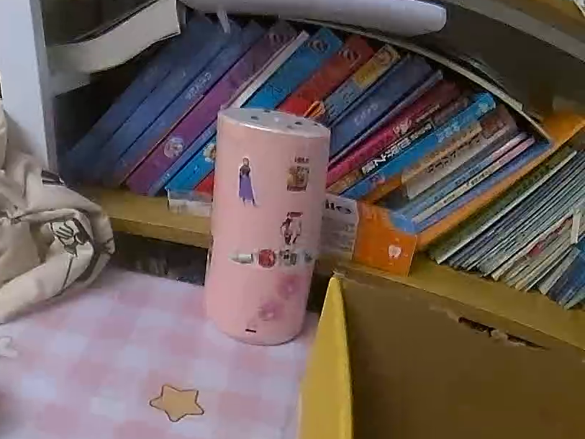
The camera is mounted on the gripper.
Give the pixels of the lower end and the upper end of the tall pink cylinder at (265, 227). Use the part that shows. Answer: (248, 343) and (274, 111)
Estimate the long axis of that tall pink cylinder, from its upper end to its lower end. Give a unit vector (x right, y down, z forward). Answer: x=-0.16, y=0.93, z=0.33
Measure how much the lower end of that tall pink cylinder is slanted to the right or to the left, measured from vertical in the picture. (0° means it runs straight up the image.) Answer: 6° to the left
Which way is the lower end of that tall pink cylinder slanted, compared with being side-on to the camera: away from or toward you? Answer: Away from me
